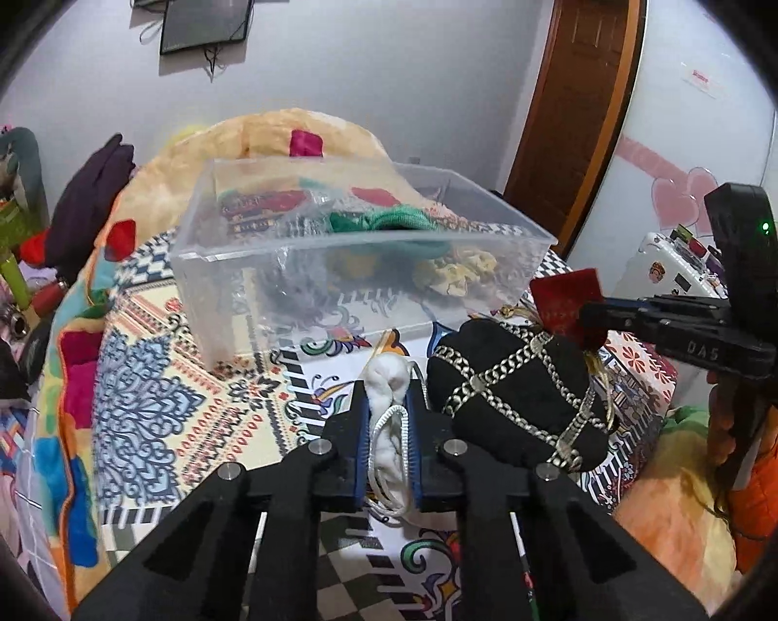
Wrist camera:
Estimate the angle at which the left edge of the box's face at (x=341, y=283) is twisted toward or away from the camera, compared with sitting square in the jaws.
Toward by 23 degrees.
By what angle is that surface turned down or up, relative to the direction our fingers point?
Down by 36 degrees.
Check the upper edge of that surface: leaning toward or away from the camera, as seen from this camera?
Toward.
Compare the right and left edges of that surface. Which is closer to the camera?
Left.
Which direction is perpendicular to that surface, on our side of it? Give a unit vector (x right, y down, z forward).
[0.39, 0.71, -0.58]
